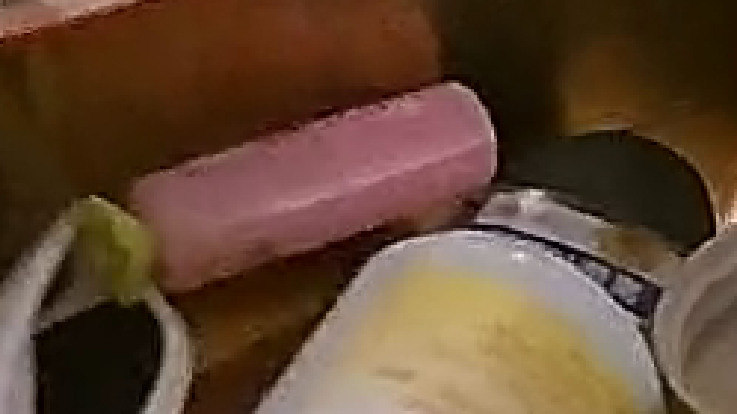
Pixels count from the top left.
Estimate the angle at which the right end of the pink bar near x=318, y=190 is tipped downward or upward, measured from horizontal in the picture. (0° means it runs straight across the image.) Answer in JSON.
{"direction": "up", "degrees": 17}
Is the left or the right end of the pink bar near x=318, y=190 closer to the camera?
The left end
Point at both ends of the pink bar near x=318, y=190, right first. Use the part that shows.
x=495, y=134 and x=141, y=245
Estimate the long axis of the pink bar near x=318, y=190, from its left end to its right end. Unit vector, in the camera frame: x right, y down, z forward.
(0.87, -0.28, 0.41)
